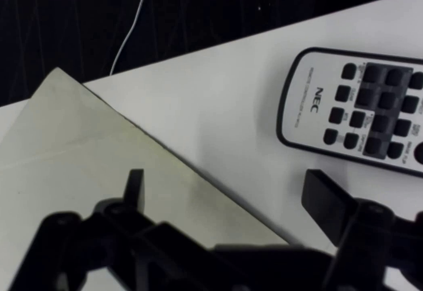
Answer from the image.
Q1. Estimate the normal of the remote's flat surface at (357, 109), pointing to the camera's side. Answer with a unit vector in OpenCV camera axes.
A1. x=-0.24, y=0.07, z=-0.97

